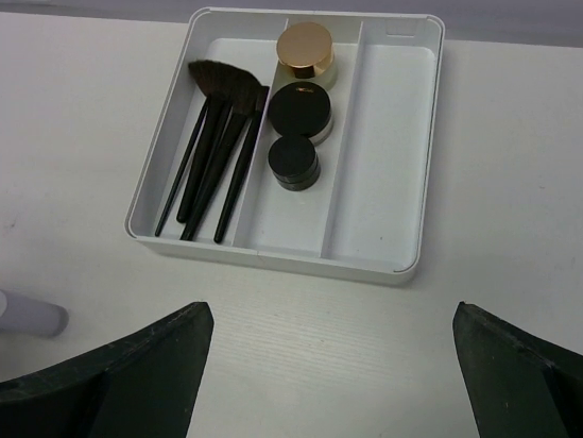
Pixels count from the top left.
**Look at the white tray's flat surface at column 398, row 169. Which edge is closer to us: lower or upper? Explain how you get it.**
Normal (right, down, forward): [-0.18, -0.38, -0.91]
Result: the lower edge

